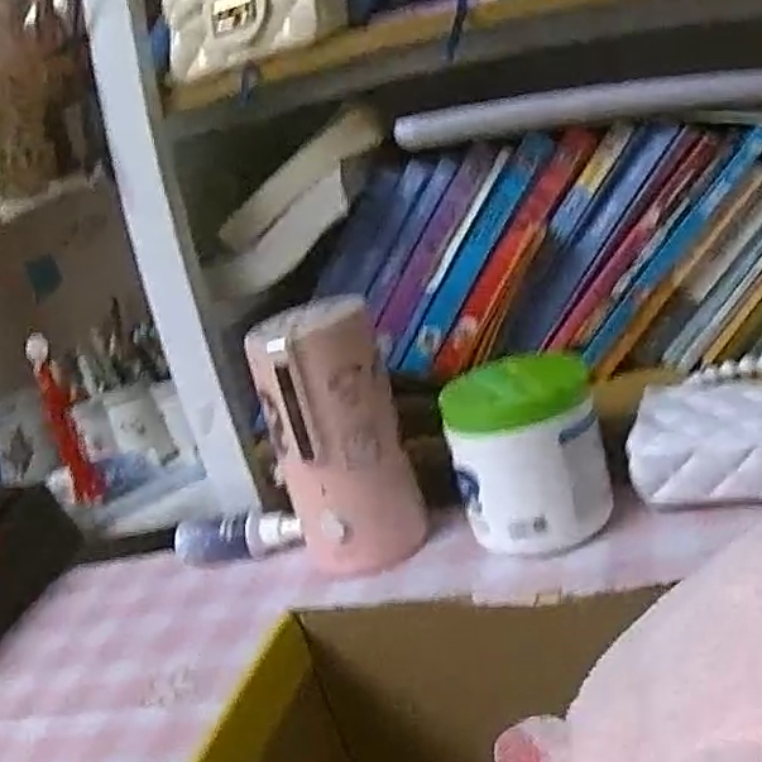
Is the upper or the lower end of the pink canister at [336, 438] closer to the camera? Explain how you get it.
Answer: Ends: upper [302, 305]; lower [377, 570]
Axis, lower to upper (right, down, forward): [-0.25, -0.93, -0.25]
Result: upper
